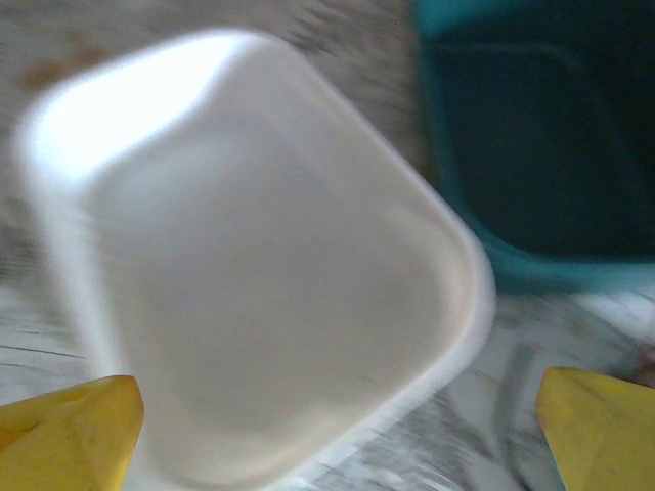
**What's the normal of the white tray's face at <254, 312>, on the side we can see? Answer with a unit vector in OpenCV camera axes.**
(-0.02, -0.47, -0.88)

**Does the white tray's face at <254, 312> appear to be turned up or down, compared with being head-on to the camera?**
Up

